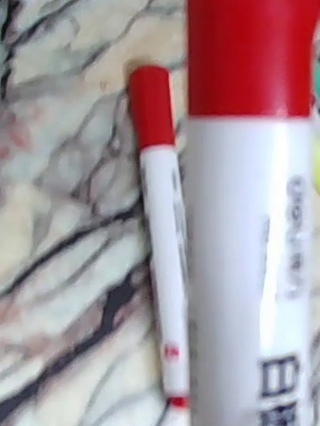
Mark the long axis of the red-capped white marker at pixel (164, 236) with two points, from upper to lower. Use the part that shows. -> (153, 63) and (179, 407)
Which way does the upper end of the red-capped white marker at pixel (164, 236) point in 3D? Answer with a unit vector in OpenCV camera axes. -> [-0.07, -0.99, 0.14]
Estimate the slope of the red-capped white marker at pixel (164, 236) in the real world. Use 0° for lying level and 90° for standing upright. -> 4 deg.
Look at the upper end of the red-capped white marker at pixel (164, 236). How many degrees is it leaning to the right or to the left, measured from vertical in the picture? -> 4 deg left.
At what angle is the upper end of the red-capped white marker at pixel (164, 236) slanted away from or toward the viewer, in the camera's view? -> 7 deg away.
